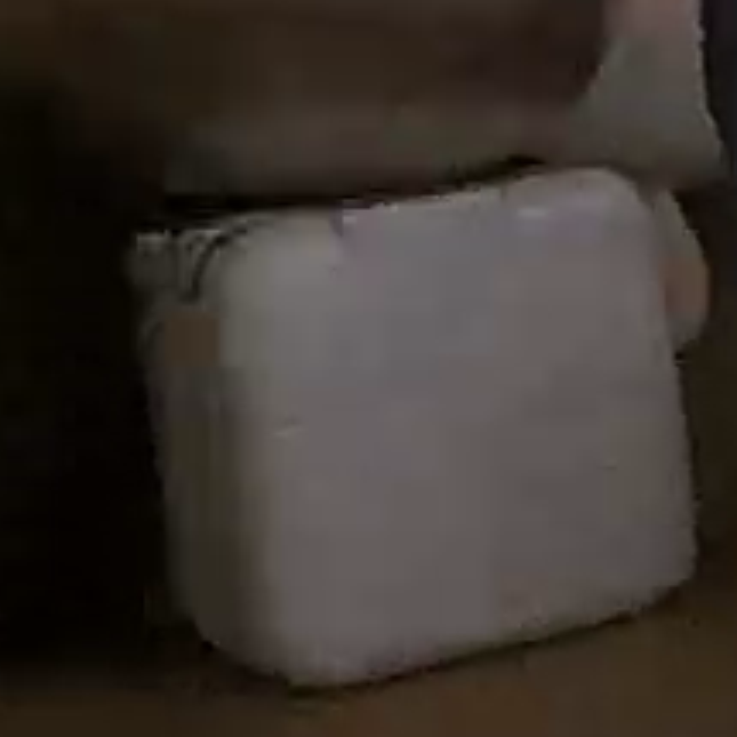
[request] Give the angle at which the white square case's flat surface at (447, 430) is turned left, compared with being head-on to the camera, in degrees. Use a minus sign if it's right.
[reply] -20
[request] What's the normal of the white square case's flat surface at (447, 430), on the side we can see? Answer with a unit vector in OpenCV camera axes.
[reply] [0.30, 0.10, -0.95]
